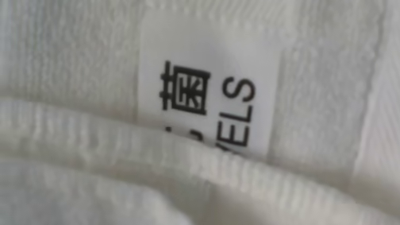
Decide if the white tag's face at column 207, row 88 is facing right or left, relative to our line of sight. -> left
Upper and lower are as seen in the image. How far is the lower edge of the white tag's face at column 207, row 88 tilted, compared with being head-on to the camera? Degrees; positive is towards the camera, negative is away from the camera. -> -6
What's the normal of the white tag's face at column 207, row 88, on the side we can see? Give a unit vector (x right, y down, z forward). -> [-0.19, 0.16, -0.97]
